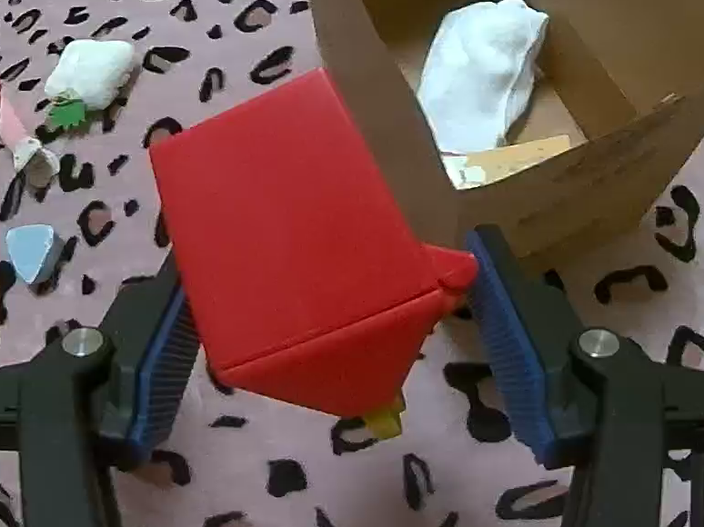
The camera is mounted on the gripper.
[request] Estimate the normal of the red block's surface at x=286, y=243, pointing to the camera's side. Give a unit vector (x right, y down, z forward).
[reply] x=-0.12, y=-0.09, z=-0.99
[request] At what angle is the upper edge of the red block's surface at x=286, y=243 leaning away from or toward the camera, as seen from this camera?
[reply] 8° away
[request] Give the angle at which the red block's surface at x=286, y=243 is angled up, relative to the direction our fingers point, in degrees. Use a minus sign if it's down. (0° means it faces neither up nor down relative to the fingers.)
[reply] 39
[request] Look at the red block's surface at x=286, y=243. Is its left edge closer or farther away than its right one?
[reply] Farther away
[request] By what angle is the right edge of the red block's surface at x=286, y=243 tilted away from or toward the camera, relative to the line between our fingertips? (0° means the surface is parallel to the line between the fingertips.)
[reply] 8° toward
